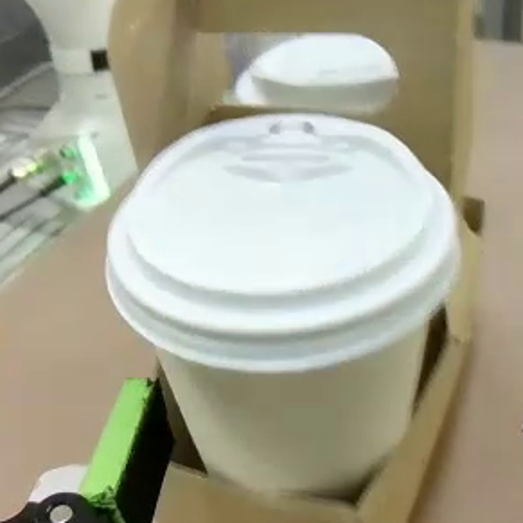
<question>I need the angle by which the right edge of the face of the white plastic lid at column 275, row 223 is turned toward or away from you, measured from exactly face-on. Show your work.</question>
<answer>Normal (right, down, forward): x=-0.09, y=-0.70, z=-0.71
Result: 6 deg toward me</answer>
